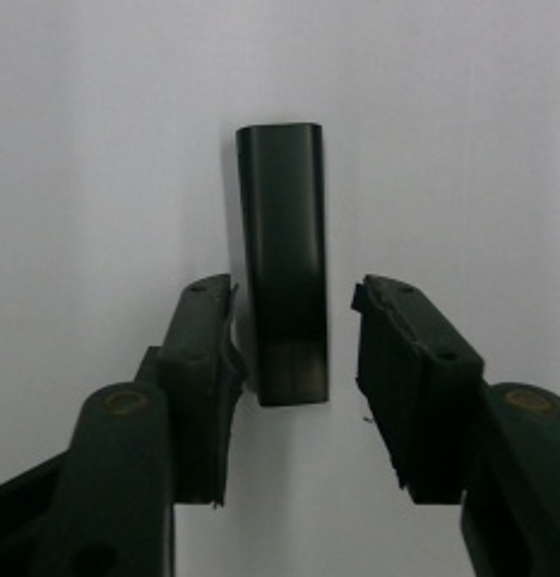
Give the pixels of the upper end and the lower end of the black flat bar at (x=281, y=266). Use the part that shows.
(x=279, y=124) and (x=282, y=405)
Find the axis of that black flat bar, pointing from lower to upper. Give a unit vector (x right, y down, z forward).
(-0.01, -0.99, -0.11)
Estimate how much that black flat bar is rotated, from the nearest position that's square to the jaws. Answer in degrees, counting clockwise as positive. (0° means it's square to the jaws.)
-1
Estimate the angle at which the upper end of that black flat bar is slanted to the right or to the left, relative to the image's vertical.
to the left by 1 degree
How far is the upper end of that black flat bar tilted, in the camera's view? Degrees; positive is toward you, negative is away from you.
4
